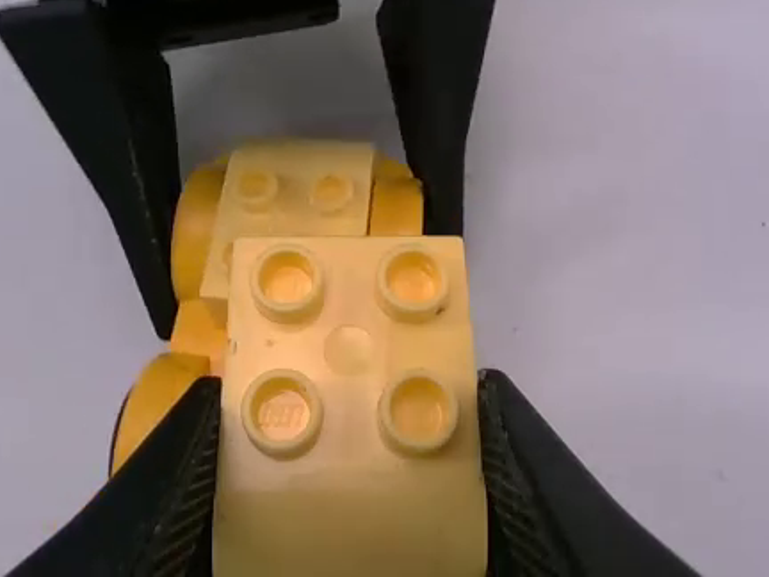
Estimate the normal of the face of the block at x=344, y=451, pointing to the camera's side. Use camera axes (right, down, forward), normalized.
(0.06, -0.22, -0.97)
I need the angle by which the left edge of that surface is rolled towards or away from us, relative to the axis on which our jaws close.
Towards by 1°.
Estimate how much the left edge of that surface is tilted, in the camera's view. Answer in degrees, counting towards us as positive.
0
